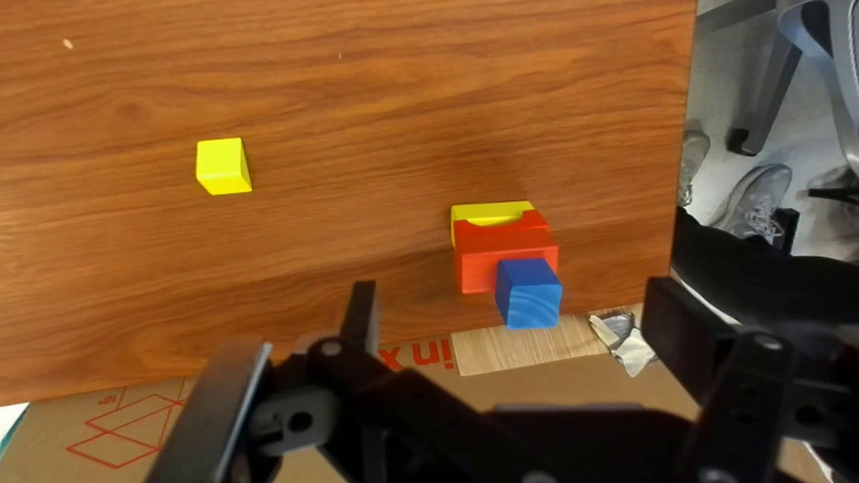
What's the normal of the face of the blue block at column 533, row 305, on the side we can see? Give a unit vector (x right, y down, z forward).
(0.06, 0.36, -0.93)

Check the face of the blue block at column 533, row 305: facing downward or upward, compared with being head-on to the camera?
down

